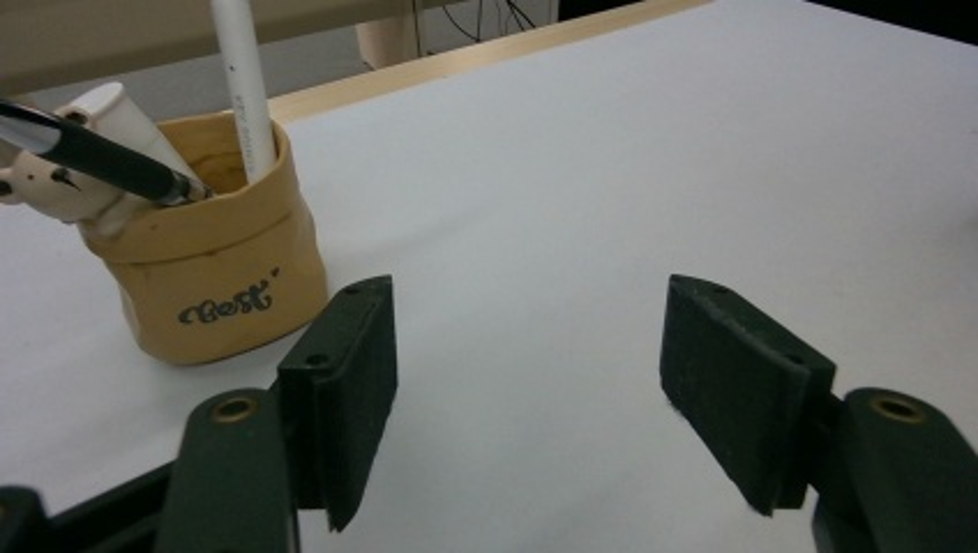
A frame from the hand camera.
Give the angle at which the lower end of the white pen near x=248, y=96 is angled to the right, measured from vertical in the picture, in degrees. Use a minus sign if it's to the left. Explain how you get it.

Ends: lower x=264, y=182; upper x=230, y=0
Result: 11

